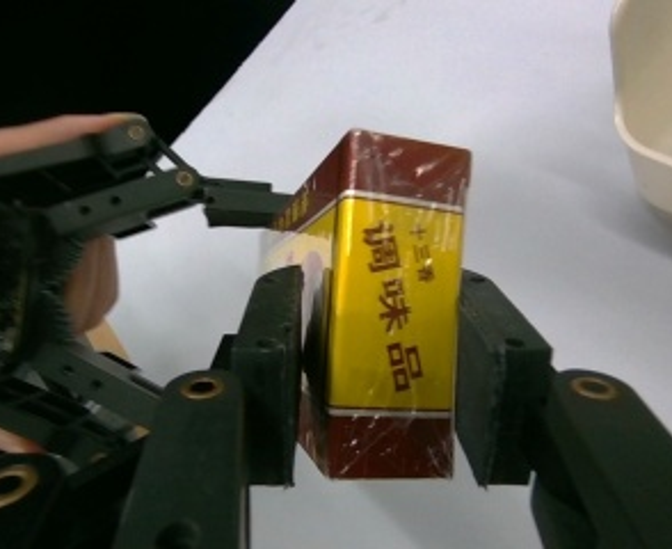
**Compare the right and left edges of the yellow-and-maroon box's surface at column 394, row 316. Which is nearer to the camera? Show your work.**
Normal (right, down, forward): x=0.19, y=-0.05, z=-0.98
Result: left

